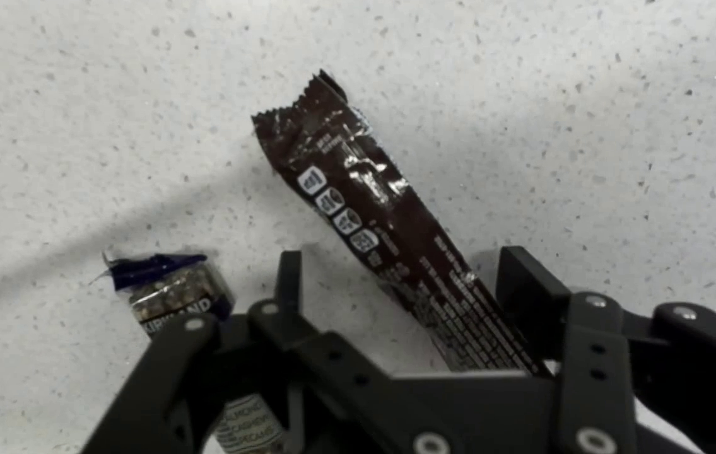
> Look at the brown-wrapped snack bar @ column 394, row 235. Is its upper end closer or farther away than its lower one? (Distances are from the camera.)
closer
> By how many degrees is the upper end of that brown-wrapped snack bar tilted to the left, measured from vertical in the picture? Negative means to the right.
38
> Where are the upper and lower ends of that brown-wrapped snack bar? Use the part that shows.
column 283, row 92 and column 517, row 393
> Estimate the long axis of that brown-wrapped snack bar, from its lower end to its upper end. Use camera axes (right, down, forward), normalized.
x=-0.60, y=-0.77, z=-0.20
